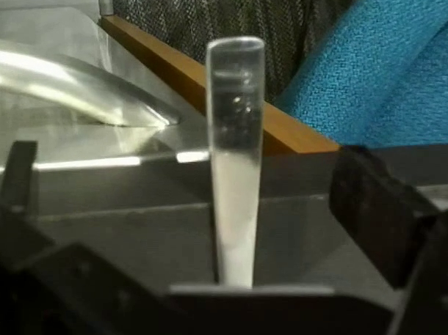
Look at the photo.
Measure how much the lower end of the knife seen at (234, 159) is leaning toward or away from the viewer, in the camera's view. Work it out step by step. Ends: lower (233, 286); upper (235, 37)
Axis, upper to lower (right, down, forward): [-0.02, 0.92, 0.39]
Result: 23° away
